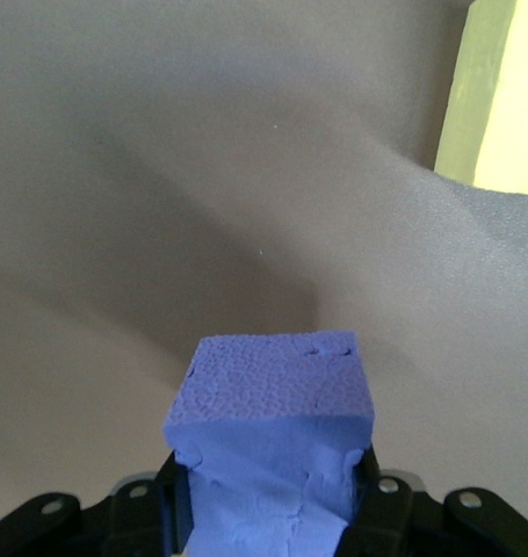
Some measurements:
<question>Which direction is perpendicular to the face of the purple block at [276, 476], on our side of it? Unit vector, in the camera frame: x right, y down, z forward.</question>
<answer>x=-0.09, y=0.20, z=-0.97</answer>
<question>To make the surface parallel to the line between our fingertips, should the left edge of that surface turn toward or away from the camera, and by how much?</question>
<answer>turn it 1° toward the camera</answer>
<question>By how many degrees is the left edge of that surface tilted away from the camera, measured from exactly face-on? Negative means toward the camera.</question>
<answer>4</answer>
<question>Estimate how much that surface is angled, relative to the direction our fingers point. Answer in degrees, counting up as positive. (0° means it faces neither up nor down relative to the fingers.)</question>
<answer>-5</answer>
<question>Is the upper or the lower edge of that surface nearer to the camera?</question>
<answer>upper</answer>
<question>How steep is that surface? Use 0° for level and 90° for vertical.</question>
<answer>5°</answer>
